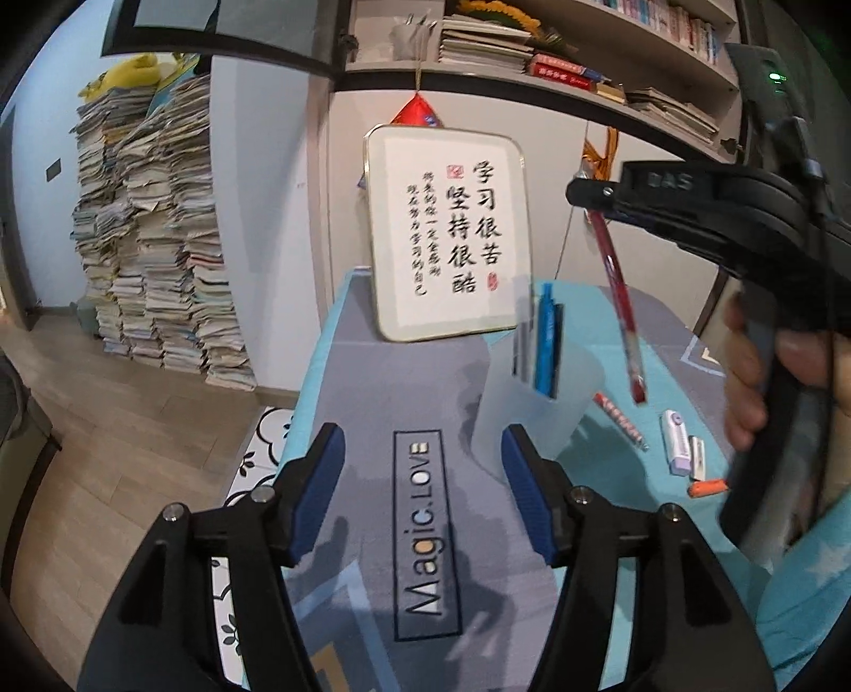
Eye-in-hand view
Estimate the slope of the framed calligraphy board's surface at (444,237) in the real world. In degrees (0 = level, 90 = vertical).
65°
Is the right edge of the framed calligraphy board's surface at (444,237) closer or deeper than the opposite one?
deeper
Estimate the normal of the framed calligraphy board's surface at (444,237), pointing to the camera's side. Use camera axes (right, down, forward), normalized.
[0.31, 0.19, -0.93]
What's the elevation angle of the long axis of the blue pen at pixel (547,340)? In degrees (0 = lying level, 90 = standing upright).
62°
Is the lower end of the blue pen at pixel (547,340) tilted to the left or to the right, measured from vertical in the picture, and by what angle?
3° to the left
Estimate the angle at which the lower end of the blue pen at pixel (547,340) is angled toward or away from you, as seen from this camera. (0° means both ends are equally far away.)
8° away from me
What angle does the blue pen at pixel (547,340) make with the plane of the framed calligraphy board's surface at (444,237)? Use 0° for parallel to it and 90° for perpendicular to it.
3°
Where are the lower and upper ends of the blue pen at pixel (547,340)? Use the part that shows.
(543,397) and (549,282)
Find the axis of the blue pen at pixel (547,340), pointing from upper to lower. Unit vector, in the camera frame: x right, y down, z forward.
[0.00, 0.99, 0.16]
